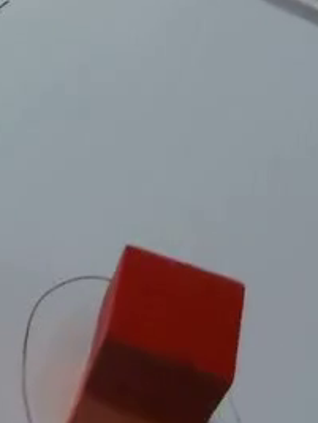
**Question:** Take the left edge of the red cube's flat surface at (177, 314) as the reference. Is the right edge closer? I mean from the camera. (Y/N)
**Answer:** N

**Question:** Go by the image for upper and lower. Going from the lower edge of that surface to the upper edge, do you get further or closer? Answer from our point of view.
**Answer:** Further

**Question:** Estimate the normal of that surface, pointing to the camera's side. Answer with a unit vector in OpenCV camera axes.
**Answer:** x=0.23, y=-0.63, z=-0.74

